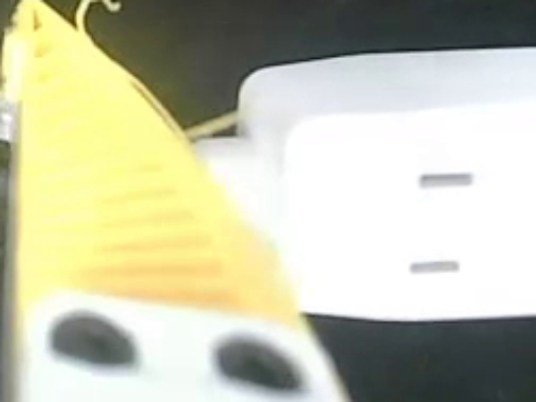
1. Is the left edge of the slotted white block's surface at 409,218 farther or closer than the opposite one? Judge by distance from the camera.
Closer.
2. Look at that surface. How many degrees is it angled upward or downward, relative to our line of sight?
26 deg down.
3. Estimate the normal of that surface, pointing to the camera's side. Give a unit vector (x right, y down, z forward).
(0.22, 0.41, -0.89)
